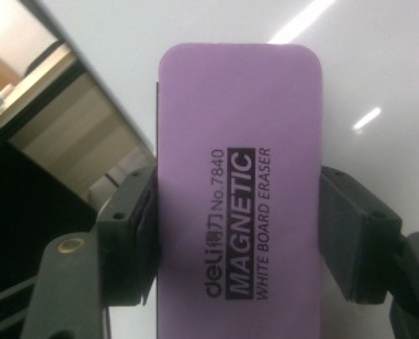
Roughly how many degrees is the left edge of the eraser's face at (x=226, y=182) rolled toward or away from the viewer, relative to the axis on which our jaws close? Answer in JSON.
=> {"direction": "away", "degrees": 5}
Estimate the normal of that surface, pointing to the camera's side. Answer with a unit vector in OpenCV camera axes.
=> x=-0.08, y=0.02, z=-1.00
